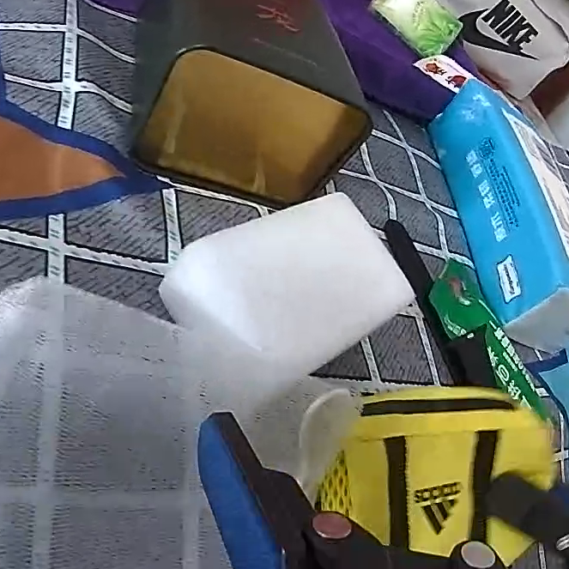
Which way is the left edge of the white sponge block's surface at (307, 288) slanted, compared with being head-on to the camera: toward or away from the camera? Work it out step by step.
Normal (right, down, forward): (0.52, -0.47, -0.71)
Result: toward

